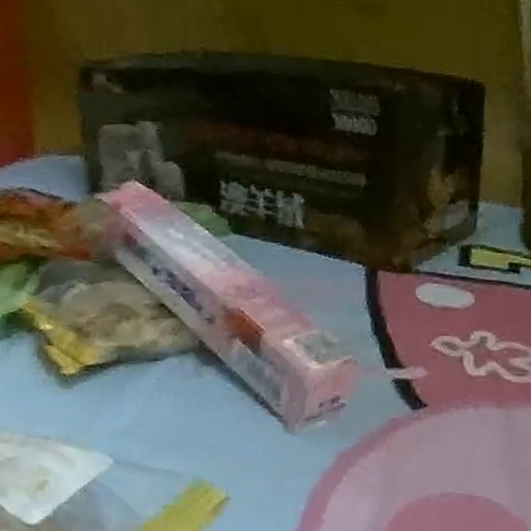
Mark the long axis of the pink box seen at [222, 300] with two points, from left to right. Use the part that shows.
[105, 192] and [334, 413]
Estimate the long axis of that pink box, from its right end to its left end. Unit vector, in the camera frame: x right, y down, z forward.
[-0.60, -0.51, 0.61]
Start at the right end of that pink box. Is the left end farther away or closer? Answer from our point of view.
farther away
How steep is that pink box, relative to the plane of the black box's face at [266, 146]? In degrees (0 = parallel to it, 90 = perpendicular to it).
15 deg
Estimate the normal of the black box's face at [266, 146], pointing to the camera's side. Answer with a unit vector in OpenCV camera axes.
[-0.56, 0.18, -0.81]
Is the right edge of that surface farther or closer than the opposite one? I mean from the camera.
closer
